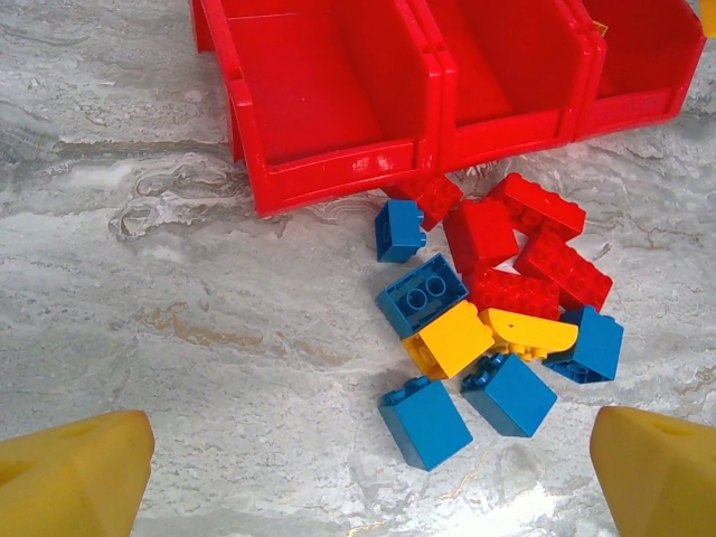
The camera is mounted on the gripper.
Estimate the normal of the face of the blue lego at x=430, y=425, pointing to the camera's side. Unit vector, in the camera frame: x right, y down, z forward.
x=0.19, y=-0.31, z=-0.93
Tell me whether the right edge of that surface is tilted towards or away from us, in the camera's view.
away from us
